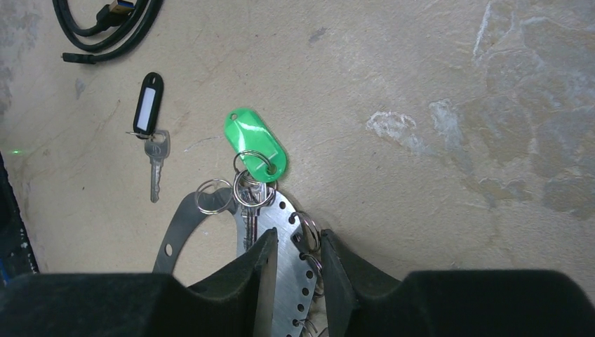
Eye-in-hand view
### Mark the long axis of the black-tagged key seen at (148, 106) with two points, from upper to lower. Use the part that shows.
(155, 73) and (141, 138)

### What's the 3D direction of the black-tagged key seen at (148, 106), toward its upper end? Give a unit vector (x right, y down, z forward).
(0.28, -0.95, -0.13)

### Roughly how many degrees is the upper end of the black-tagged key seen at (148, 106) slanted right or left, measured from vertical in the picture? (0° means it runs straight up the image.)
12° right

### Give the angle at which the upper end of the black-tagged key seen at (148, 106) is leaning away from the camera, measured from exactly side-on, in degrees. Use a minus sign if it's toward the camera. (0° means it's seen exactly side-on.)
-4

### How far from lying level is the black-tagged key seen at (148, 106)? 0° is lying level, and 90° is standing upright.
3°

